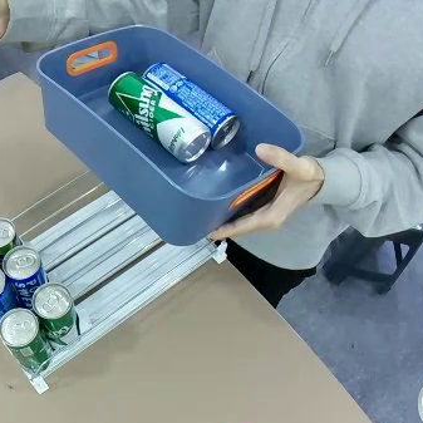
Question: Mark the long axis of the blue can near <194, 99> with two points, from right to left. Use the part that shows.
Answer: <236, 134> and <151, 65>

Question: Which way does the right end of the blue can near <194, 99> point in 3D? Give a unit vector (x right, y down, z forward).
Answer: (0.68, 0.69, -0.26)

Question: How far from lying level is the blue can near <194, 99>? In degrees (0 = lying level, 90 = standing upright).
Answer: 4 deg.

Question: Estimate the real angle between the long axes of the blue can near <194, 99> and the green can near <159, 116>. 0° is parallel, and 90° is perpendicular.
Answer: 3 deg.

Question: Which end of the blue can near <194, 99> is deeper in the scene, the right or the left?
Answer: Left.

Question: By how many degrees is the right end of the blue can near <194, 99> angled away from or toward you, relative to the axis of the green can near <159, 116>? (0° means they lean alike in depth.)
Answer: Away by 2 deg.

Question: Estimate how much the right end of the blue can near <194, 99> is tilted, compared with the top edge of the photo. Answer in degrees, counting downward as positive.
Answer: 39

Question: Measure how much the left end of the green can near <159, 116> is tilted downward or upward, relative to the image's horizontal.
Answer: Up by 38 deg.

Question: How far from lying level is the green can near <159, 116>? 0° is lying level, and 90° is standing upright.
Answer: 1 deg.

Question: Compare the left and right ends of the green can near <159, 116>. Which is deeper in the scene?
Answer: Left.

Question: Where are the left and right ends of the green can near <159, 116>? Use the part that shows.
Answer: <113, 81> and <204, 152>

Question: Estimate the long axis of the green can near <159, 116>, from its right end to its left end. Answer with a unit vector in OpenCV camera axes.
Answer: (-0.70, -0.65, 0.29)

